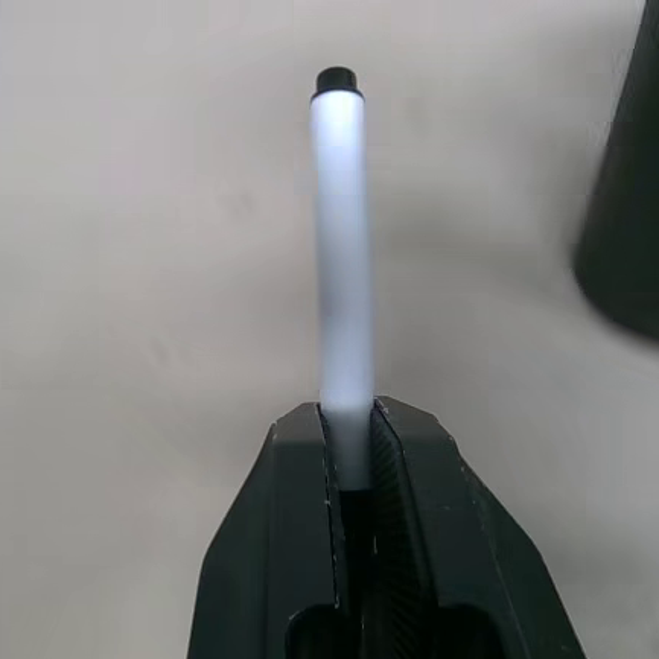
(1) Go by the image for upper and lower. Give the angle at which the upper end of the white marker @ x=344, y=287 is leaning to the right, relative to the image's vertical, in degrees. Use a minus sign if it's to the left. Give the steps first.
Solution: Ends: upper x=336, y=67; lower x=351, y=490
Result: -2
